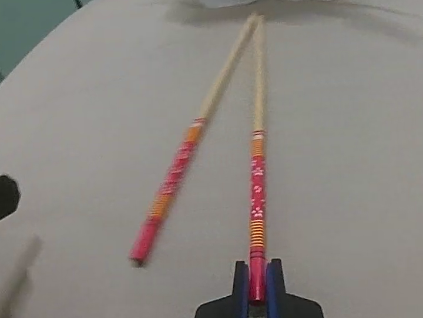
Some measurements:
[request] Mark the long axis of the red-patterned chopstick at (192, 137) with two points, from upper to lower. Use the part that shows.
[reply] (256, 14) and (135, 264)
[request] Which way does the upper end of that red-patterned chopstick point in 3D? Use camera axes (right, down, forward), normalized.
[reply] (0.30, -0.73, 0.62)
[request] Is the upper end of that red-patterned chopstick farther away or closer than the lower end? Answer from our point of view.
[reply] farther away
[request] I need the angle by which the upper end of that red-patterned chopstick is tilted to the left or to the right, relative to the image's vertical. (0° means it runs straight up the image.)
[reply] 26° to the right
